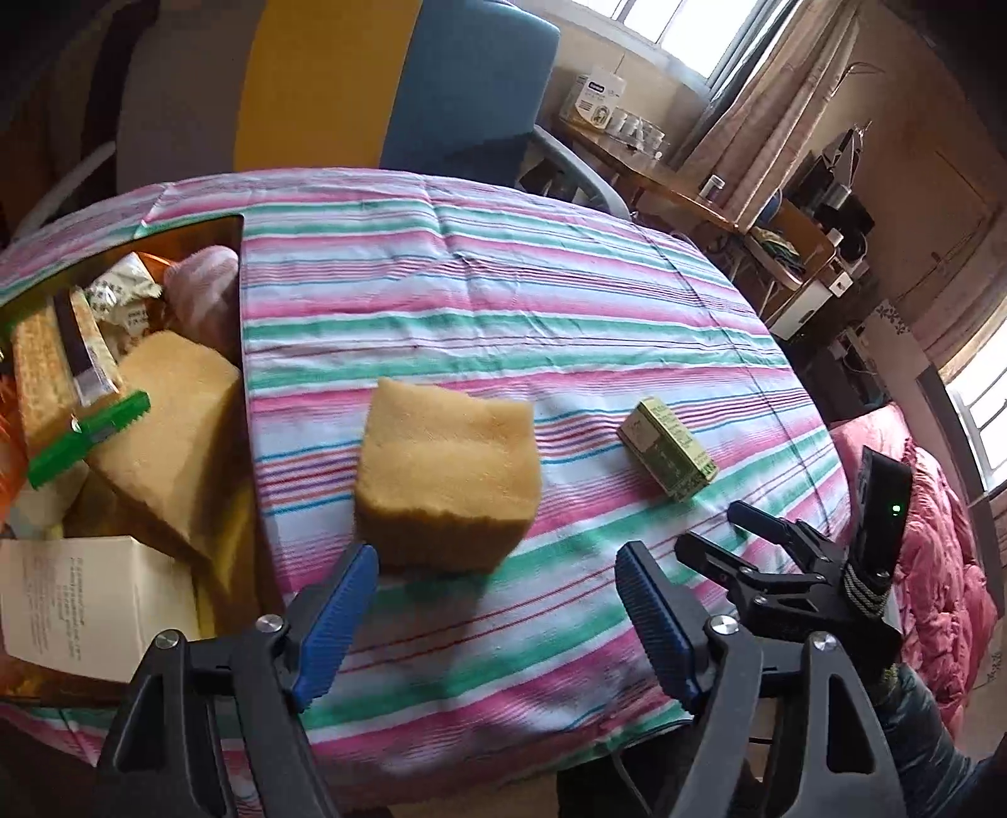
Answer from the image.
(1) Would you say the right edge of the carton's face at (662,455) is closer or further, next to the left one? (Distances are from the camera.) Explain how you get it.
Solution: Normal (right, down, forward): x=-0.69, y=0.16, z=-0.71
Result: closer
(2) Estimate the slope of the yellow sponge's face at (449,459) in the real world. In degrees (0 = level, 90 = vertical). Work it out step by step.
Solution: Normal (right, down, forward): x=0.25, y=-0.61, z=-0.75
Up: x=0.34, y=-0.57, z=-0.75
Result: 6 deg
